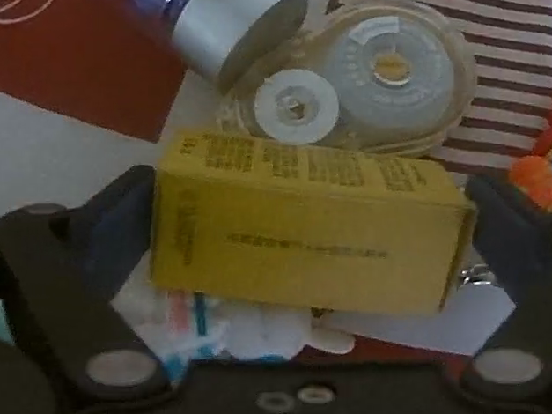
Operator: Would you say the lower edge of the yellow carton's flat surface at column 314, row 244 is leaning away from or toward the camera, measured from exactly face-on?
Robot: Away
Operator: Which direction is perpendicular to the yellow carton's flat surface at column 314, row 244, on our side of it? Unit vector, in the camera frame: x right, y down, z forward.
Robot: [0.00, 0.45, -0.89]
